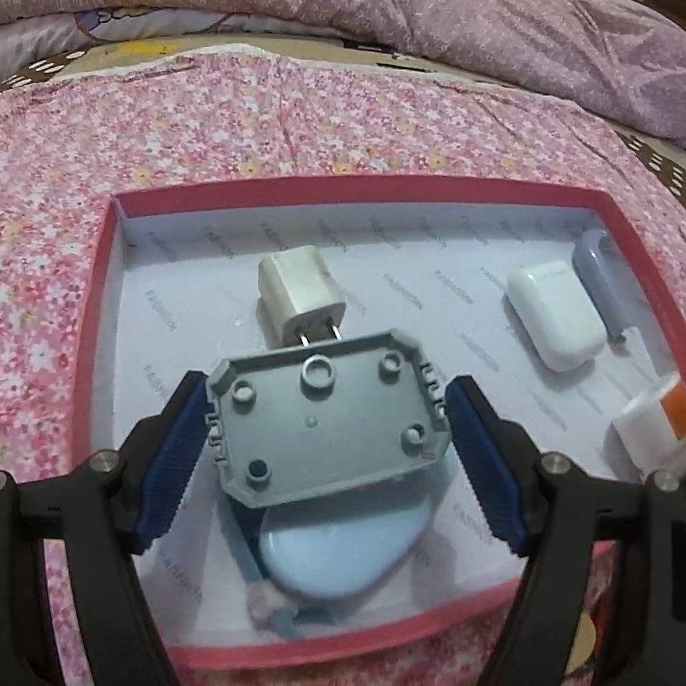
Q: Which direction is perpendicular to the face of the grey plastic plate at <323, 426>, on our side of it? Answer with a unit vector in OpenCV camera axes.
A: (0.10, -0.33, -0.94)
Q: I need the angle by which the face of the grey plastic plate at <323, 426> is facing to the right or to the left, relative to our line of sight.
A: 3° right
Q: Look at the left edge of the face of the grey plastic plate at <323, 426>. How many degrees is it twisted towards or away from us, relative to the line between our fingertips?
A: 3° towards
